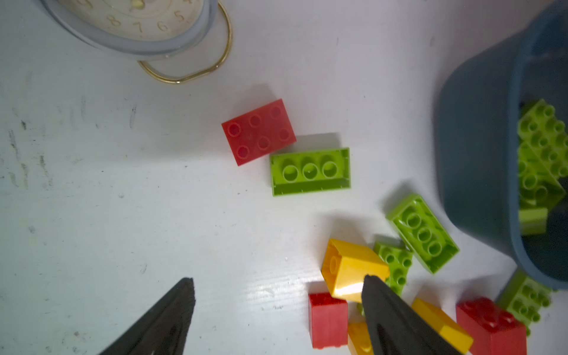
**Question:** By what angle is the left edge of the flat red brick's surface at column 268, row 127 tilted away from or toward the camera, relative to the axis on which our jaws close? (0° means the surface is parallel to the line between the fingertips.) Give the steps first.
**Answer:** Normal (right, down, forward): x=0.04, y=0.13, z=-0.99
Line between the fingertips: x=1.00, y=0.00, z=0.03
Result: 0 degrees

